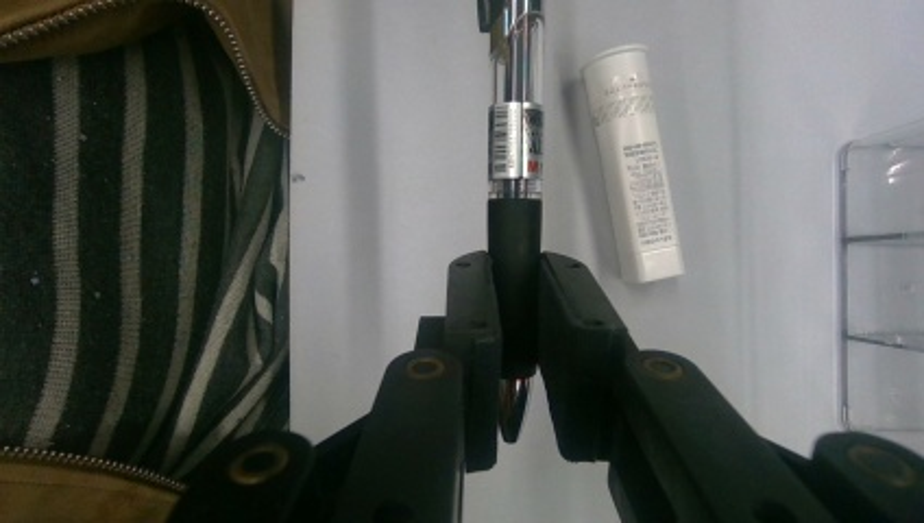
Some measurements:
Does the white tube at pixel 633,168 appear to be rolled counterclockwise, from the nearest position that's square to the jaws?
Yes
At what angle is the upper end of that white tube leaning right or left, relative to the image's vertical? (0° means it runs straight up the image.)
11° left
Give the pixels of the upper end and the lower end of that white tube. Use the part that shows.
611,50 and 654,280
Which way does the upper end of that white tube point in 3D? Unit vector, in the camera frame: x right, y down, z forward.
x=-0.21, y=-0.98, z=-0.07
